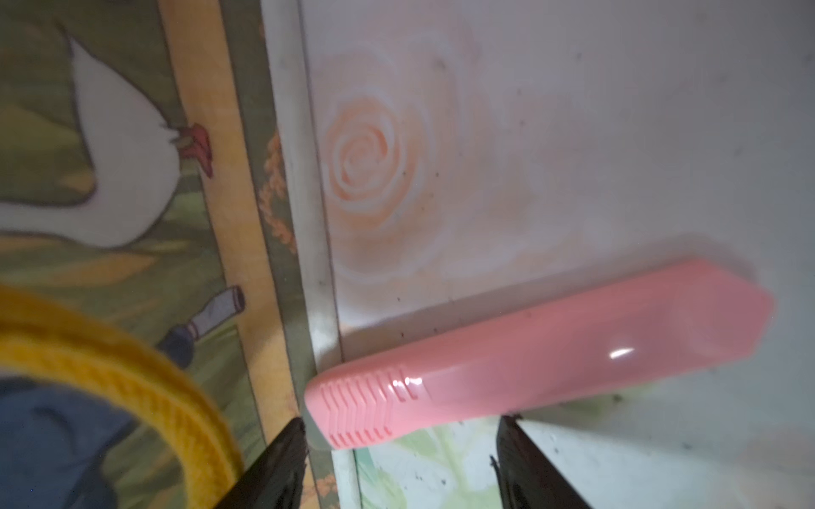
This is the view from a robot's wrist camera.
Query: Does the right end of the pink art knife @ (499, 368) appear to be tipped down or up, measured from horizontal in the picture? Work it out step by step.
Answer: Ends: right (771, 298); left (306, 418)
Result: Up
